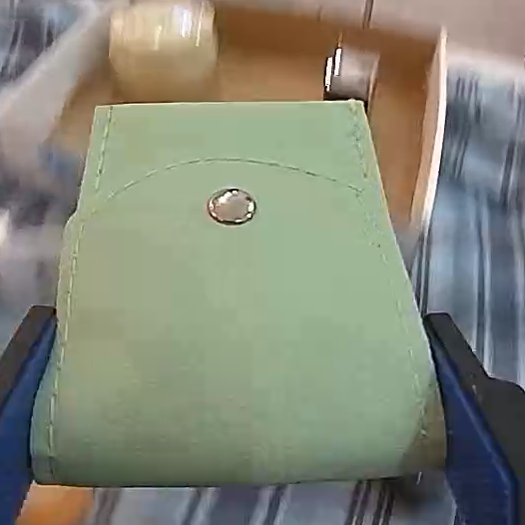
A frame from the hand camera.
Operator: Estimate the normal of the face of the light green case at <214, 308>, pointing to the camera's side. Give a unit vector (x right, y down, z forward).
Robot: [0.02, -0.59, -0.81]
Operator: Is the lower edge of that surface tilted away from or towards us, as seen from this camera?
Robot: Towards
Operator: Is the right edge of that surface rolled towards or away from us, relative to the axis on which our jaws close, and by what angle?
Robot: 1° towards
